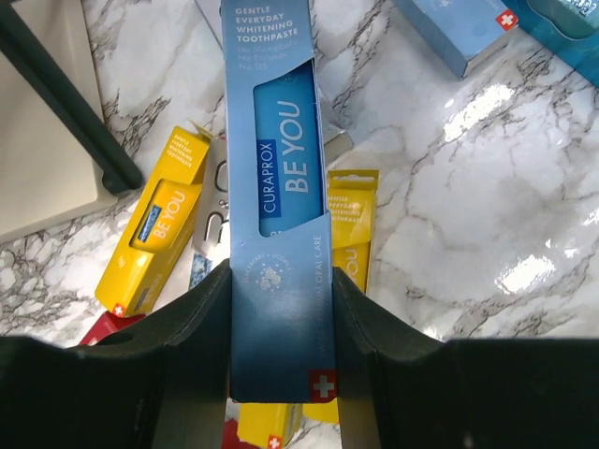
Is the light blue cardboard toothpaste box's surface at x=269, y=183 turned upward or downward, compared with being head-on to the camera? Up
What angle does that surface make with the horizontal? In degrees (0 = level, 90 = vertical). 25 degrees
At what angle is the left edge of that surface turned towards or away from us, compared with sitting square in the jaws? Towards by 5 degrees
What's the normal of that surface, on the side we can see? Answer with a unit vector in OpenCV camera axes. (0.08, -0.23, -0.97)
